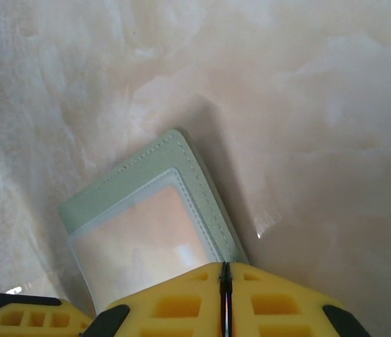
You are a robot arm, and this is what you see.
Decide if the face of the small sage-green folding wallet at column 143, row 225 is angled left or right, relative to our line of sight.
left

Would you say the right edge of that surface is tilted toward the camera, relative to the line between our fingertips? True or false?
true

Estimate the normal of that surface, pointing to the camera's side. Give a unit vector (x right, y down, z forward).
x=-0.61, y=0.09, z=-0.79

